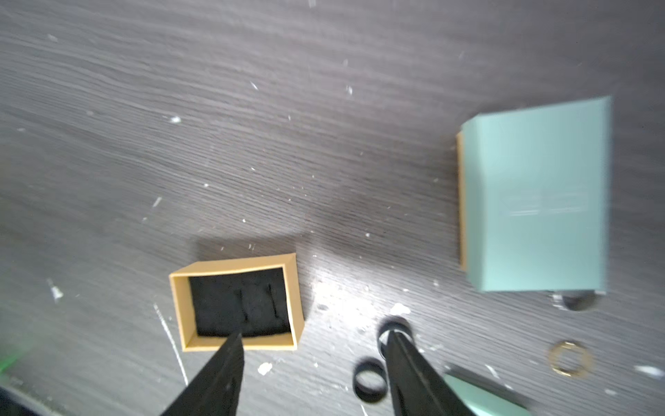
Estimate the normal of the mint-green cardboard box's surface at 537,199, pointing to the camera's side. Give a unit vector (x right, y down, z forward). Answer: [-0.14, 0.10, -0.98]
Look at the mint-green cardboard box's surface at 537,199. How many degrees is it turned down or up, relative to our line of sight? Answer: down by 5 degrees
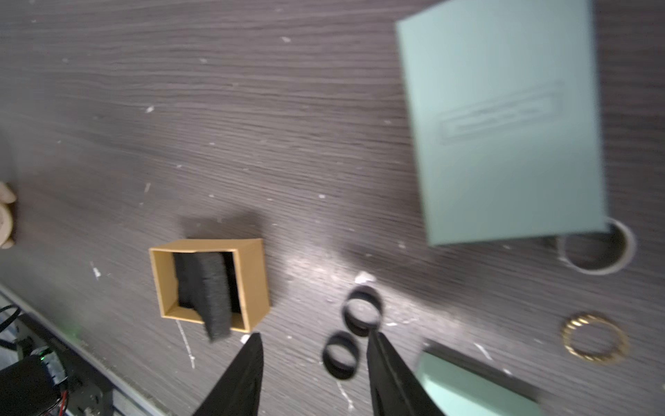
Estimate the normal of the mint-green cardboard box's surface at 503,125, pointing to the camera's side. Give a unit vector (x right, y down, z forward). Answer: [-0.35, 0.15, -0.93]
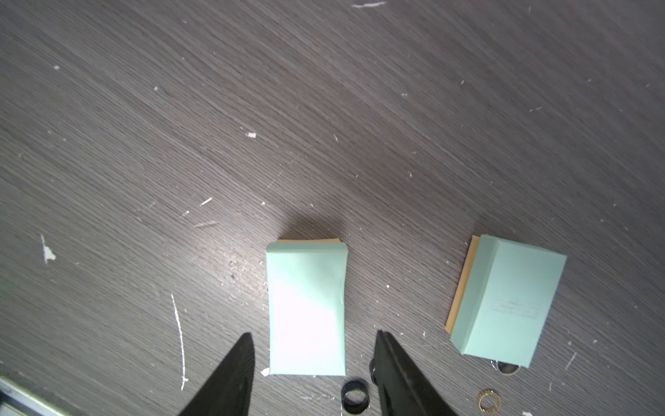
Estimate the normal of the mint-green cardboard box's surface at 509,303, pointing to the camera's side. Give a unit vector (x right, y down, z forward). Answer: [0.05, 0.13, -0.99]
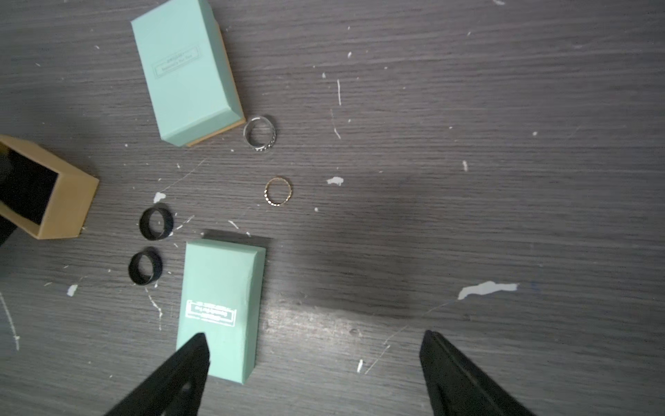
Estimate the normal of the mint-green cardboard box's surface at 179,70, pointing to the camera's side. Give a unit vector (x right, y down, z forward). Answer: [-0.13, -0.04, -0.99]
